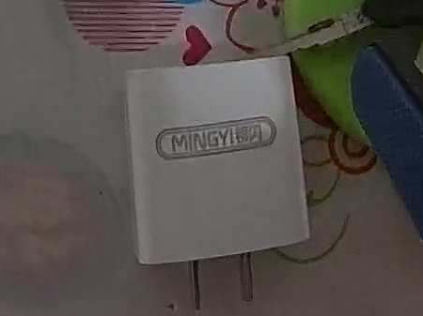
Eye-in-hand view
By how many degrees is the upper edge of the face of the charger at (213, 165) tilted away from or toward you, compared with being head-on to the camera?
Toward by 3 degrees.
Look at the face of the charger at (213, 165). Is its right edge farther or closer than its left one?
Farther.
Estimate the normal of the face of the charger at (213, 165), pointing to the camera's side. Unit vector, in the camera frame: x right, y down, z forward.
[0.21, 0.03, -0.98]
